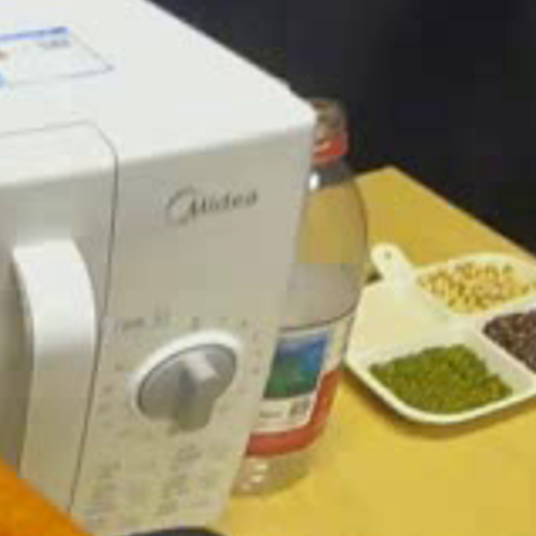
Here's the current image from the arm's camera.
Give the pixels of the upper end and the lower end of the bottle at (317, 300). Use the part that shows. (345, 100) and (268, 496)
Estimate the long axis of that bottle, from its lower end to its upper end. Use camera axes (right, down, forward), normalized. x=0.07, y=-0.89, z=-0.46
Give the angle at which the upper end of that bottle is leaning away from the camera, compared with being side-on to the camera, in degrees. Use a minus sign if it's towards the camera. -30
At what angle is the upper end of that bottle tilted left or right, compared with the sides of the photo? Right by 11 degrees
